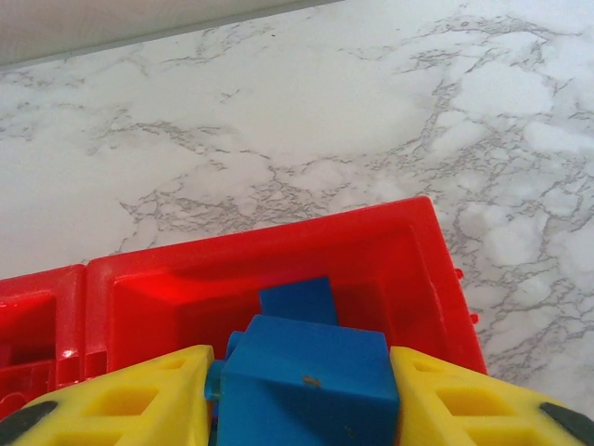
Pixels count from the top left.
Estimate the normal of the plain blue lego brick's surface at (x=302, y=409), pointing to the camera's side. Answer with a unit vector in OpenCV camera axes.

x=-0.04, y=0.05, z=-1.00

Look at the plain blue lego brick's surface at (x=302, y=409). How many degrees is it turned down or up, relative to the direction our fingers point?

Up by 21°.

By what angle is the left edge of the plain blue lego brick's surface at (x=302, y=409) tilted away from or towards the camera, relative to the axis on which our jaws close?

Away from the camera by 2°.

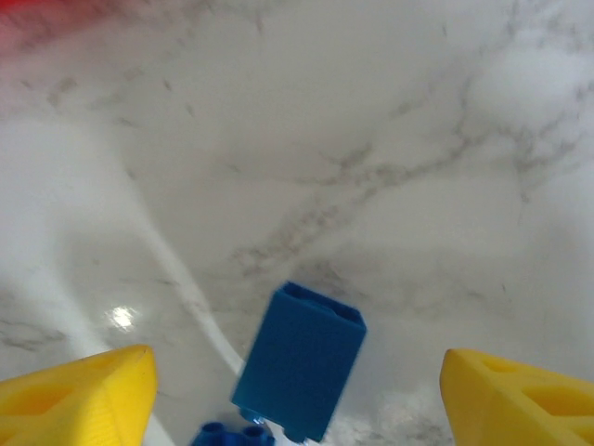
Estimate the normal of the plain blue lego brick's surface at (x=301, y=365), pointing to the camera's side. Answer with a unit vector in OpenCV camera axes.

x=-0.08, y=-0.06, z=-0.99

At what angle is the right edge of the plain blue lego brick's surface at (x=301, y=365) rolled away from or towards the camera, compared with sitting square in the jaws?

Towards the camera by 4°.

